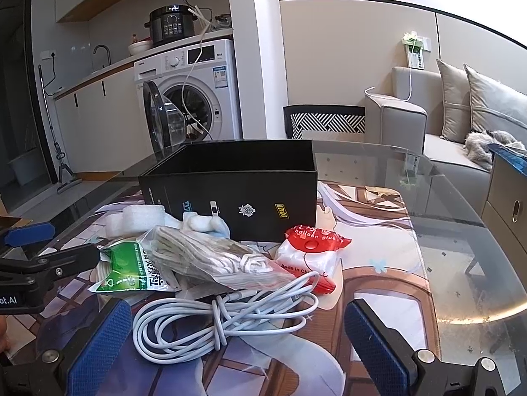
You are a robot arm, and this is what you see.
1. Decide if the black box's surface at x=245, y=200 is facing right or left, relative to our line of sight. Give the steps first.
Normal (right, down, forward): x=-0.15, y=0.42, z=-0.90
Result: left
